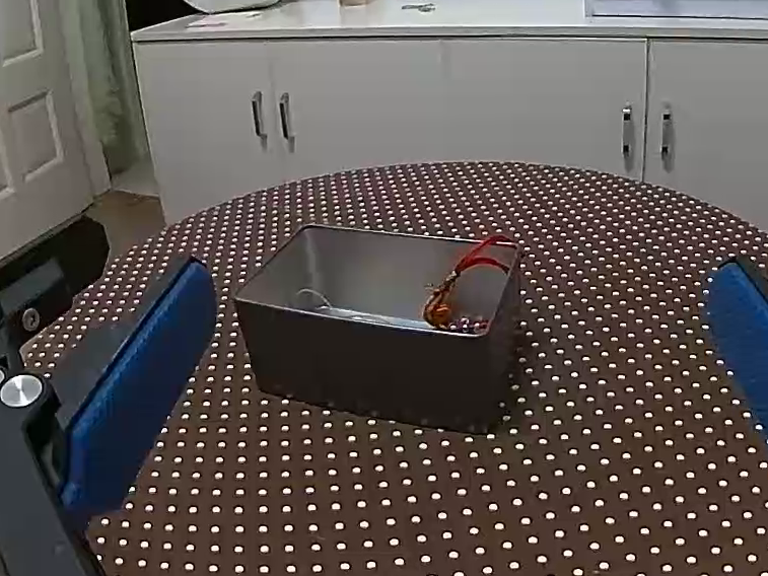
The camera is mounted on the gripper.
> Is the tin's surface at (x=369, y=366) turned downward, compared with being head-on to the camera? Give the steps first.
Normal (right, down, forward): x=-0.35, y=0.53, z=-0.77
Result: yes
